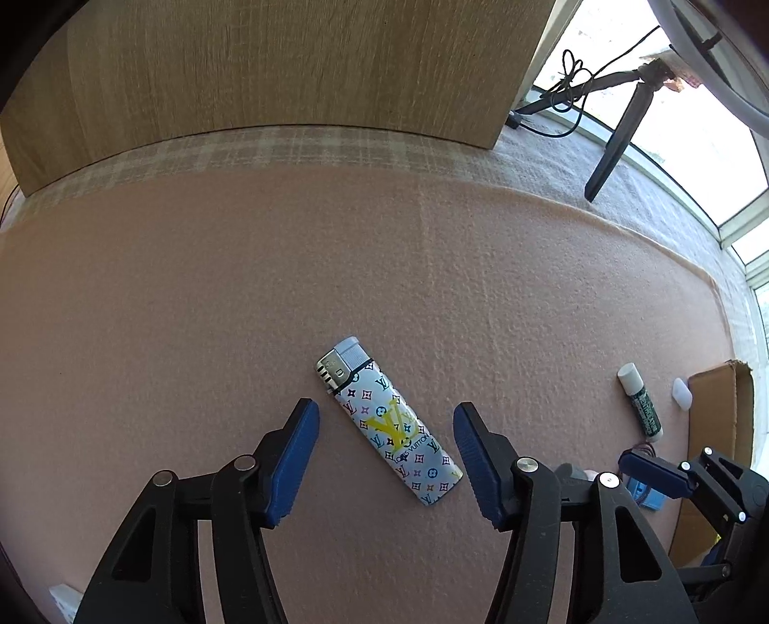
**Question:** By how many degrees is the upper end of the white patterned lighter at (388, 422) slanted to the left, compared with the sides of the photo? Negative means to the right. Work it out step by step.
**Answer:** Ends: upper (332, 347); lower (447, 494)
Result: 38

